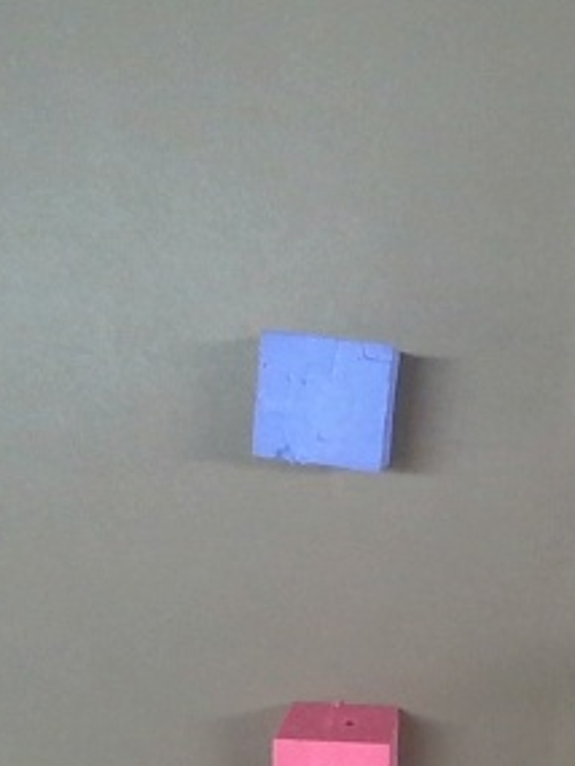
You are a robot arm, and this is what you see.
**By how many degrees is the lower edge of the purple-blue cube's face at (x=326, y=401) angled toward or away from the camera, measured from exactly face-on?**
Away from the camera by 1 degree

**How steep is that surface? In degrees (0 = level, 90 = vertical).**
6 degrees

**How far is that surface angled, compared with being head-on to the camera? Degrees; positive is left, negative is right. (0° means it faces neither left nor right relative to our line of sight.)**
2

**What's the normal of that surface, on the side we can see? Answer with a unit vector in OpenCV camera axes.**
[-0.07, 0.00, -1.00]

